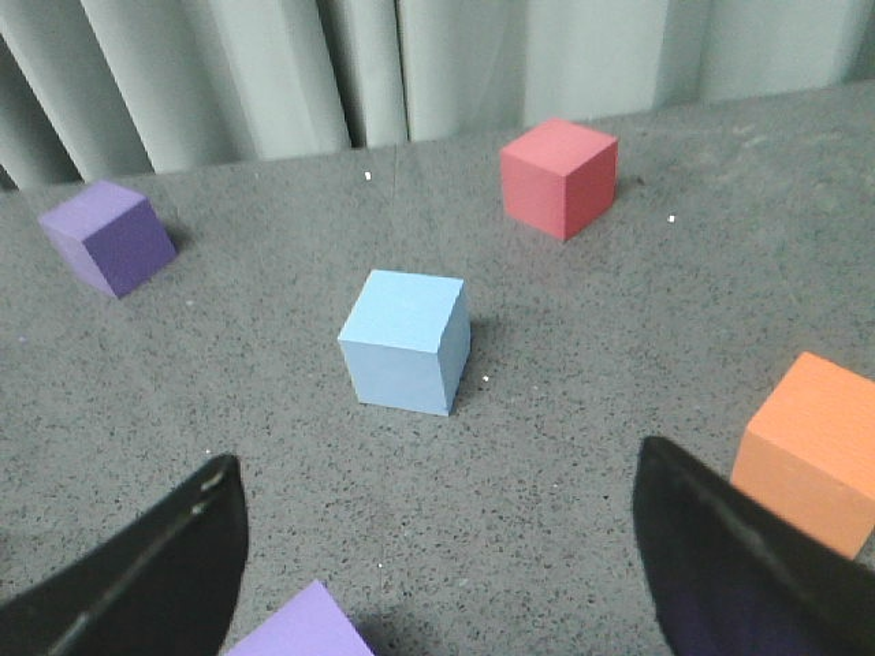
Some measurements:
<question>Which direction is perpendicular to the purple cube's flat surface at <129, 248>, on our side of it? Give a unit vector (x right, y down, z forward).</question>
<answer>[0.82, 0.34, -0.47]</answer>
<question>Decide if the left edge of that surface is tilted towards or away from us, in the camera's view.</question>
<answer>Towards</answer>
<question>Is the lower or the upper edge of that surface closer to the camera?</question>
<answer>Upper</answer>
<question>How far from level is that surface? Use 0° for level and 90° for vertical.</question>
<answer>90 degrees</answer>
